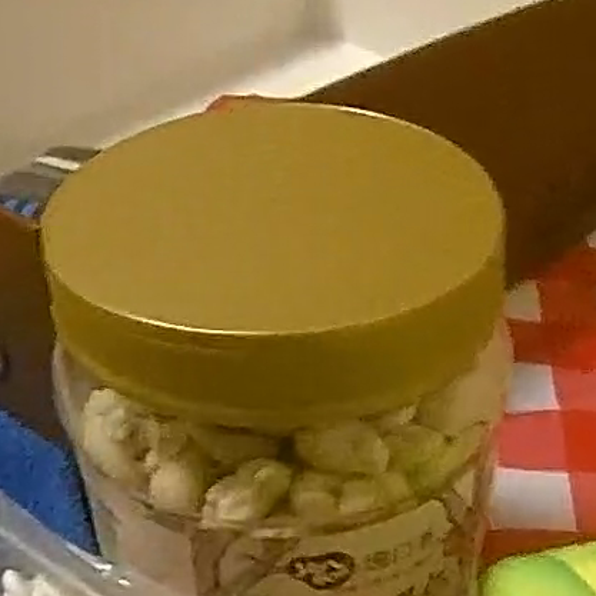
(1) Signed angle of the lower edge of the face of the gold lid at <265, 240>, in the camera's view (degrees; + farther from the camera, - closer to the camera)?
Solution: -57
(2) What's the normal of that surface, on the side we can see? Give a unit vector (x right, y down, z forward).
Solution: [-0.05, -0.81, -0.59]
